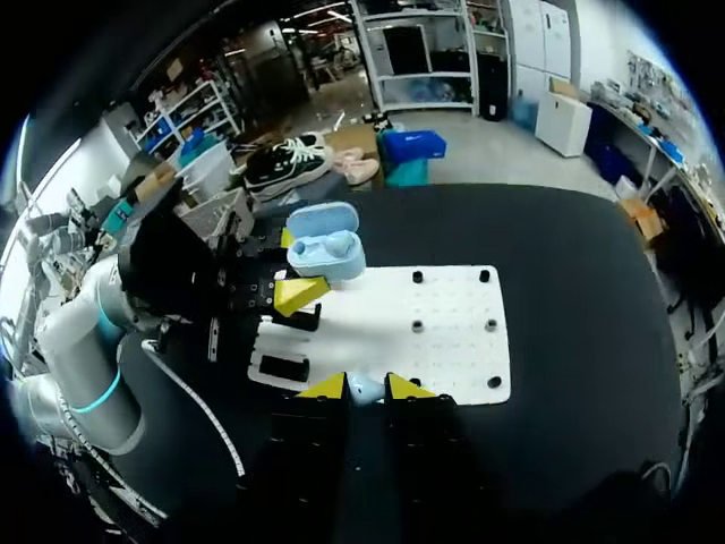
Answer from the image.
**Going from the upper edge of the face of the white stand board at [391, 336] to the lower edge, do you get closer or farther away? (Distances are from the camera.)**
Closer.

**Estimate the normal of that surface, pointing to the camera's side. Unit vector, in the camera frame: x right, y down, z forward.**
x=-0.22, y=-0.56, z=-0.80

